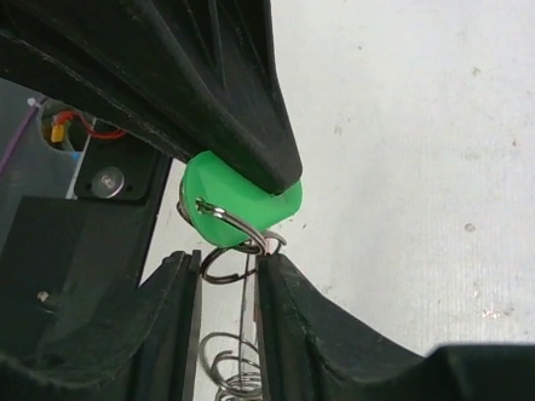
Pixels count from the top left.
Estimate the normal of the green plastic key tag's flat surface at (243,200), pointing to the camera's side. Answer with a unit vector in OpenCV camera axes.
x=0.78, y=-0.25, z=-0.57

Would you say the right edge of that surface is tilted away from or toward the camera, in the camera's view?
away from the camera

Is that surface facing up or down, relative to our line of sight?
up

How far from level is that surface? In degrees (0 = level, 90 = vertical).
62 deg

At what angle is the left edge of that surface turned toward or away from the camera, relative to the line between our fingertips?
toward the camera by 48 deg

